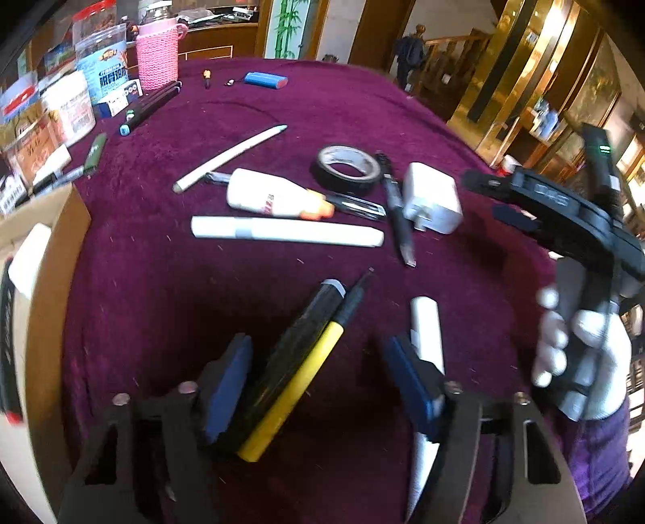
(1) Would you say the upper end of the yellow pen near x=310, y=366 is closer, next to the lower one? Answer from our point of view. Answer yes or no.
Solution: No
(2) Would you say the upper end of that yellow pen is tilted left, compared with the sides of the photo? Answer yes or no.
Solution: No
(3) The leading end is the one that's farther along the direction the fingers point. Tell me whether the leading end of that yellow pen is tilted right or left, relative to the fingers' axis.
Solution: Right
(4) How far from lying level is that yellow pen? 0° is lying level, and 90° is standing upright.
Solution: 3°
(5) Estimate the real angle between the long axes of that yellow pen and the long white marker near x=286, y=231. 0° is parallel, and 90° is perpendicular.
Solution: 54°
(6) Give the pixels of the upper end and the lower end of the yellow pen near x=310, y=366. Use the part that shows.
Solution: x=372, y=268 and x=244, y=459
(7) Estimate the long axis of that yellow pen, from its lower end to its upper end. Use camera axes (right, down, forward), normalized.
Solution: [0.50, -0.62, 0.60]
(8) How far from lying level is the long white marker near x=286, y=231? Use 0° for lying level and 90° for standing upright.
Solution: 0°
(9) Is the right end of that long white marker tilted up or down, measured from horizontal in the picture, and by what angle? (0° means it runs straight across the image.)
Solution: 4° down
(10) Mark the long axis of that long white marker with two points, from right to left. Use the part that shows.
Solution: x=383, y=239 and x=190, y=227
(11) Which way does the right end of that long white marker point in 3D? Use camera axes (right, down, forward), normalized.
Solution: [0.98, 0.05, 0.21]
